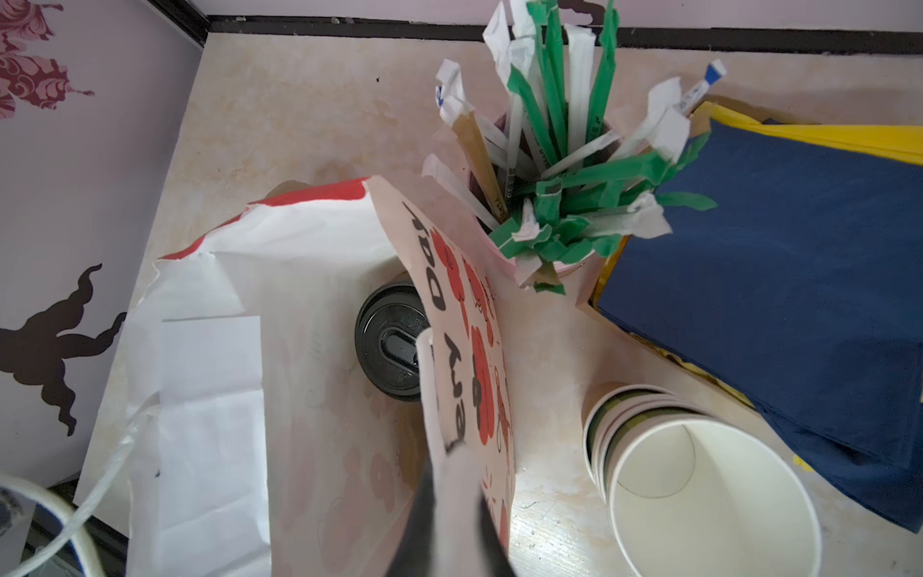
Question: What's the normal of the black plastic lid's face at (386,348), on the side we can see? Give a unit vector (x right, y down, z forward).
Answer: [-0.10, -0.01, -0.99]

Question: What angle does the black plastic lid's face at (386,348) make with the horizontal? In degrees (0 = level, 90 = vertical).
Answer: 7°

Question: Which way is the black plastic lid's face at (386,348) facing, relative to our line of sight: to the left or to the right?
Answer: to the left

